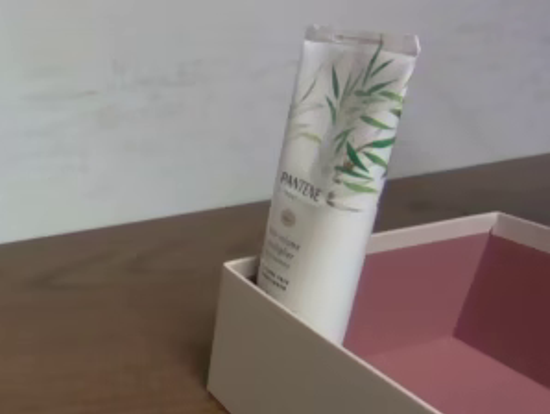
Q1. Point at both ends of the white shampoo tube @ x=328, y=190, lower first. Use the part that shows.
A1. x=297, y=335 and x=362, y=24

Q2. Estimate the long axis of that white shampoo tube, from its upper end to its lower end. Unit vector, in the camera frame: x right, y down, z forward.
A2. x=-0.11, y=0.96, z=0.26

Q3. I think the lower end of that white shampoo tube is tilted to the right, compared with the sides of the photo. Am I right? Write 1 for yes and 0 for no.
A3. 0

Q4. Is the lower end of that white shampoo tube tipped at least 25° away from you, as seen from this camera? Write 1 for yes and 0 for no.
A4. 0

